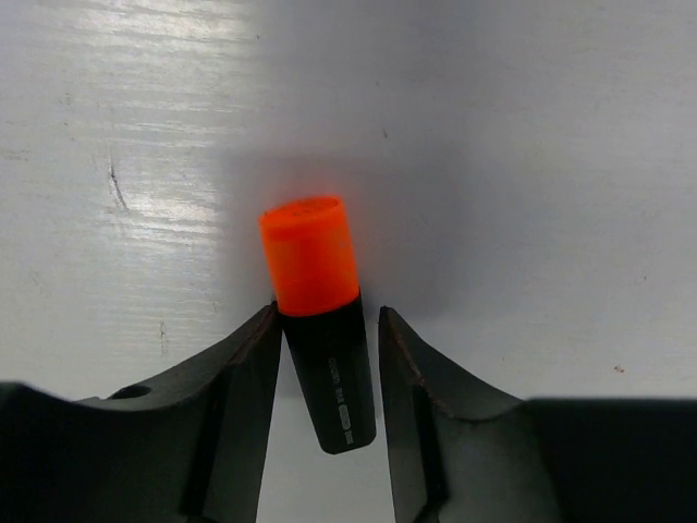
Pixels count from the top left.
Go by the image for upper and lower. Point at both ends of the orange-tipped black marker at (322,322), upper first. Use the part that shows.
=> (296,201) and (349,450)
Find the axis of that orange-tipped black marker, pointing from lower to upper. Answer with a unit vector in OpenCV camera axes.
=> (-0.14, -0.86, -0.49)
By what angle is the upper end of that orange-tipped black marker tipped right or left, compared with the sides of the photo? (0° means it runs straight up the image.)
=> Left by 12 deg.
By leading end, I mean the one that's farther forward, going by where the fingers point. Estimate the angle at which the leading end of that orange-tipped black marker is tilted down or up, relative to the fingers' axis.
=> Up by 69 deg.
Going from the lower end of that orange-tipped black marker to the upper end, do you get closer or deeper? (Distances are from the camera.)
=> Closer.
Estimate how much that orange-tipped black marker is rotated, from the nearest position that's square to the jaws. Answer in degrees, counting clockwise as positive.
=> -9
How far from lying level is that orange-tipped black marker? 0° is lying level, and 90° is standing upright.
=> 1 deg.
